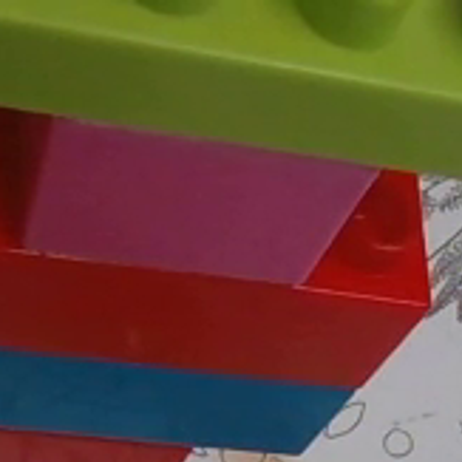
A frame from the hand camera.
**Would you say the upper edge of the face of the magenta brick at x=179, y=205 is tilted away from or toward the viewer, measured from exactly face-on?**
toward the viewer

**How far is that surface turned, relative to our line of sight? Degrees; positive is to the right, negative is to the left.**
4

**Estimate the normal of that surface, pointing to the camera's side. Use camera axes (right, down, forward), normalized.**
(0.07, 0.76, -0.65)

